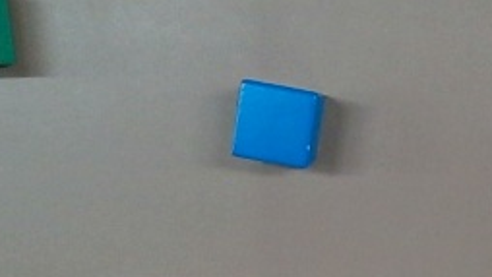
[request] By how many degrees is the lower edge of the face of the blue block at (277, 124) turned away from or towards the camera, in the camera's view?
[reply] away by 1 degree
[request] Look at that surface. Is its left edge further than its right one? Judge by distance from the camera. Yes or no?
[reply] yes
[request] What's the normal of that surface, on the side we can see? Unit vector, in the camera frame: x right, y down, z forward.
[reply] [-0.23, 0.04, -0.97]
